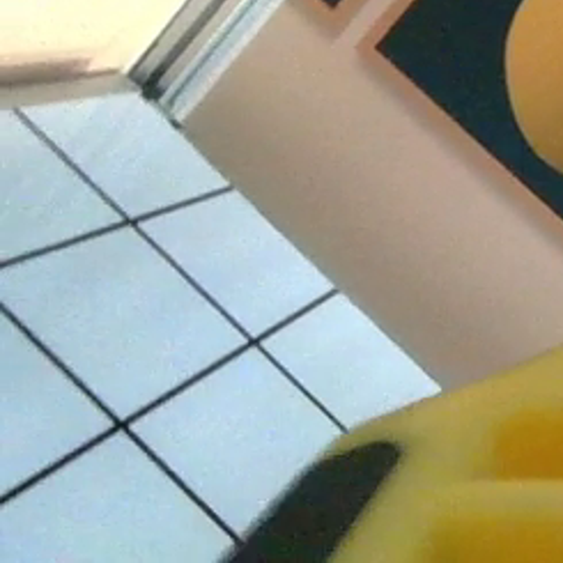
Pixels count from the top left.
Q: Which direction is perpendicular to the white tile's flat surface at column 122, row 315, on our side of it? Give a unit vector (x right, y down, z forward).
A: [0.53, -0.66, -0.54]
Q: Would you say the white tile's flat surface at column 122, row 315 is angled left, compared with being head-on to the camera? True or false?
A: False
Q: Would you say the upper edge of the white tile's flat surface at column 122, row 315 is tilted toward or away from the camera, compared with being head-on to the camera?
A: Away
